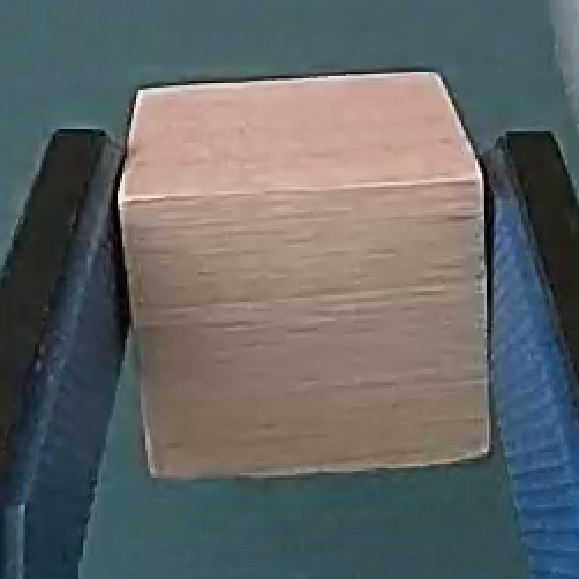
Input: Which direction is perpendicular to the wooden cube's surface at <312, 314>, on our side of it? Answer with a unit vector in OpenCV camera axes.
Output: x=0.02, y=0.51, z=-0.86
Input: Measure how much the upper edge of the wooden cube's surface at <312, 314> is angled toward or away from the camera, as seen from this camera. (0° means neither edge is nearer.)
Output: 32 degrees toward
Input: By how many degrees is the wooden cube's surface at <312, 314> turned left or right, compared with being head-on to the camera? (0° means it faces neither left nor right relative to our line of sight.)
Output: 3 degrees right
